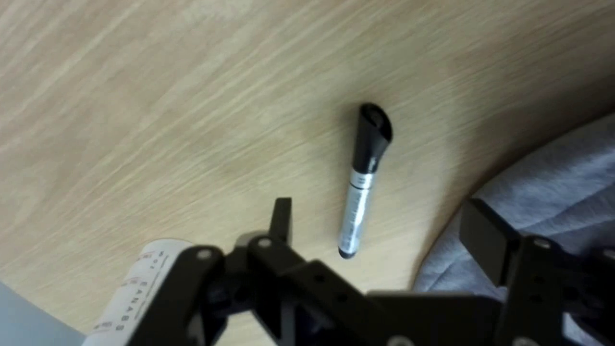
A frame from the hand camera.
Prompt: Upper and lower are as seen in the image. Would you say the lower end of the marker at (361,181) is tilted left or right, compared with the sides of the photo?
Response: Left.

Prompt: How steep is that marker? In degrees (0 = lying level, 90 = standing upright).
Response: 3 degrees.

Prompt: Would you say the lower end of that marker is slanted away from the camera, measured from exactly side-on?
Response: Yes.

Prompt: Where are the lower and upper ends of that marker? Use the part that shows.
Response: (344,258) and (378,104)

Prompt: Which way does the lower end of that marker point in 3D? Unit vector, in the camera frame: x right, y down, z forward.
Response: [-0.04, 0.70, 0.71]

